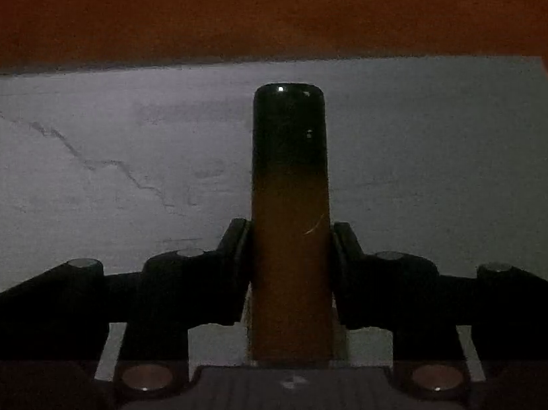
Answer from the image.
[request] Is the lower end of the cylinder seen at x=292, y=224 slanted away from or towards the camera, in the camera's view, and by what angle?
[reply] Towards by 16 degrees
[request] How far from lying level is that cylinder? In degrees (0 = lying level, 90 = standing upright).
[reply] 0 degrees
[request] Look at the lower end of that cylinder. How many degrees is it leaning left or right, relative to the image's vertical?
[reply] Right by 1 degree
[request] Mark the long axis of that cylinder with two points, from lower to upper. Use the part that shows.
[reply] x=295, y=364 and x=289, y=82
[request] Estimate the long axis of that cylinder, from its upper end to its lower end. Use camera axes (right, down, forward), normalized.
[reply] x=0.01, y=0.96, z=-0.29
